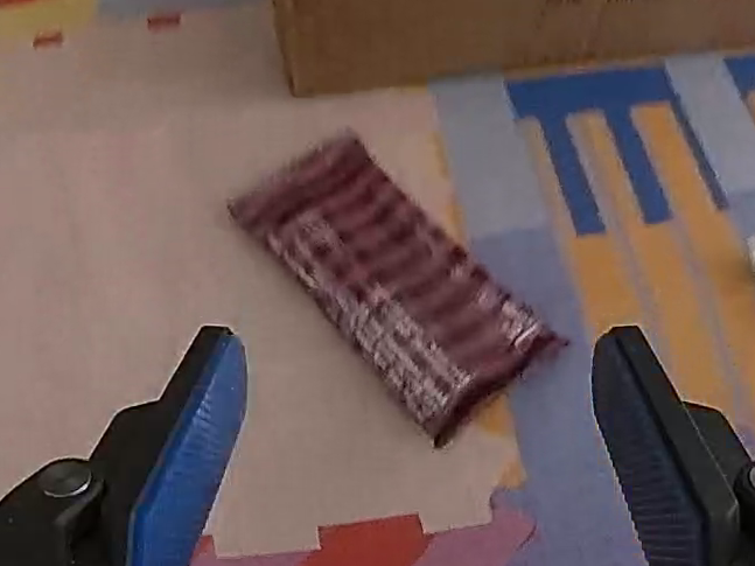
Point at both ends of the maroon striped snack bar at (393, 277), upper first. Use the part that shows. (283, 155) and (505, 397)
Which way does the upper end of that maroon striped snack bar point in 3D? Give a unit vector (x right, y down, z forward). (-0.62, -0.69, 0.38)
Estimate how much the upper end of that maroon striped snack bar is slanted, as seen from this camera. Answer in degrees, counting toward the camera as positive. -23
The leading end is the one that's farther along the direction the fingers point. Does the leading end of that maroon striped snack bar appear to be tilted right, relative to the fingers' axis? no
